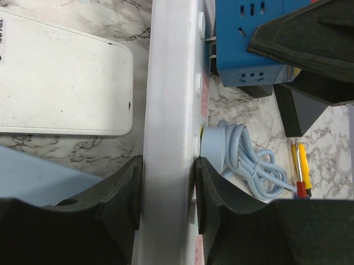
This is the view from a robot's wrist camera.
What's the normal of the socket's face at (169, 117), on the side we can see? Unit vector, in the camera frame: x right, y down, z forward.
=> x=-0.17, y=-0.03, z=-0.99
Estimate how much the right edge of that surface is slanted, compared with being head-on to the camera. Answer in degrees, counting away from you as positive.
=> -12
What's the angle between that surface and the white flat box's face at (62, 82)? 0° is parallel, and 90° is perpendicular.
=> 48 degrees
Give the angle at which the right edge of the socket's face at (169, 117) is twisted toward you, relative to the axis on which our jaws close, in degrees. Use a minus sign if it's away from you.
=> 9
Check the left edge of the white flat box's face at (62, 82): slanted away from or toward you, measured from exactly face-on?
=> toward
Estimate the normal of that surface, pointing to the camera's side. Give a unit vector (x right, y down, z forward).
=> x=0.62, y=-0.06, z=-0.78
